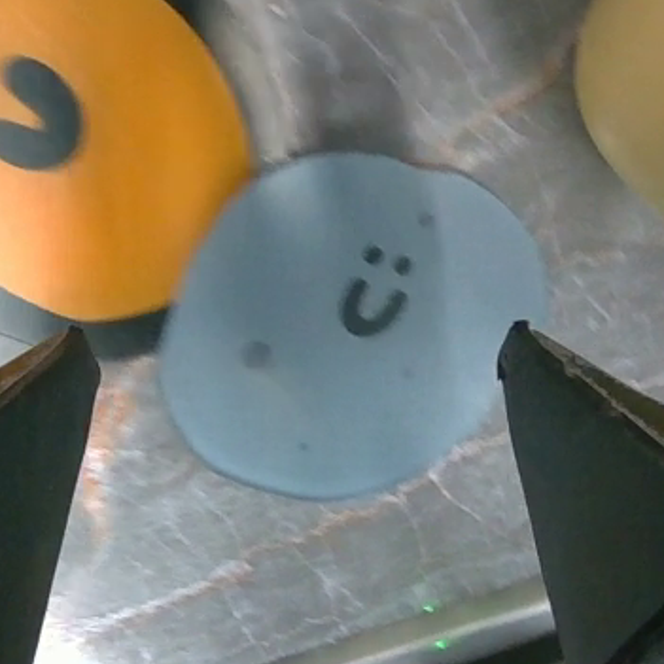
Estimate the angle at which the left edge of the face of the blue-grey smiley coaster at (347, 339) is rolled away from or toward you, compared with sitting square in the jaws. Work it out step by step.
Normal (right, down, forward): [0.22, 0.38, -0.90]
Line between the fingertips: [1.00, 0.00, 0.03]
Result: toward by 11 degrees

